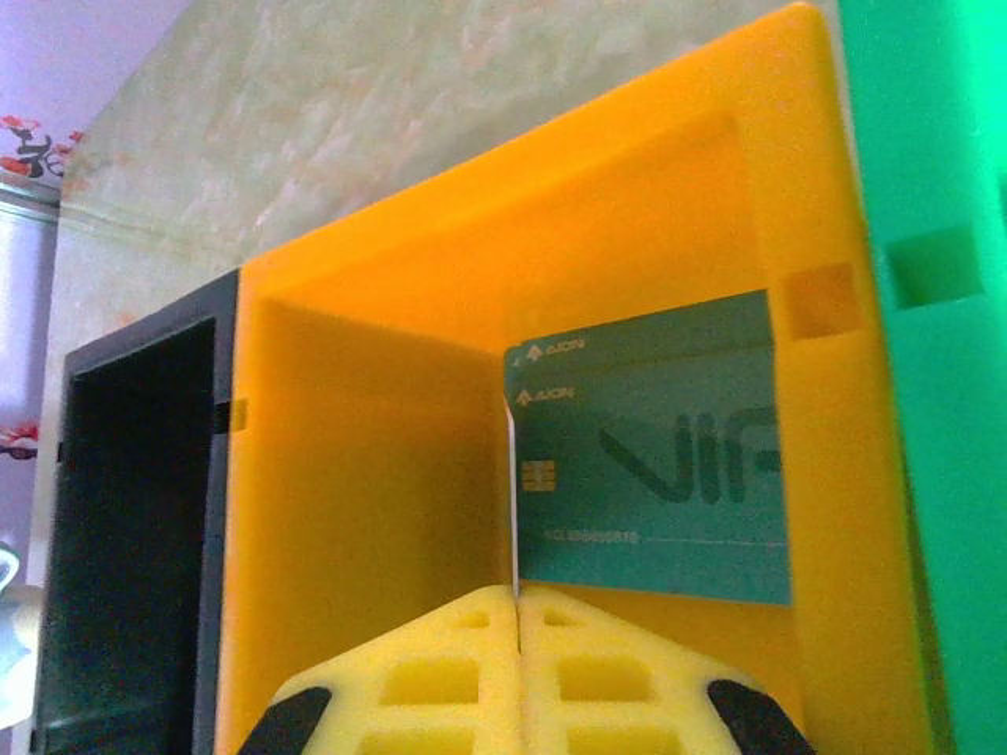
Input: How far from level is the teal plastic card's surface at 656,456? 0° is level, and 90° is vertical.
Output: 3°
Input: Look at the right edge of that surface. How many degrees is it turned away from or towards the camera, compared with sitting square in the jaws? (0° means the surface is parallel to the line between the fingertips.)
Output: towards by 38°
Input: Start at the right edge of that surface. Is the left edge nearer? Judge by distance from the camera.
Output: no
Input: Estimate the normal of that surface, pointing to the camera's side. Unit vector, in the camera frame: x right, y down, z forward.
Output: x=-0.63, y=-0.11, z=-0.77
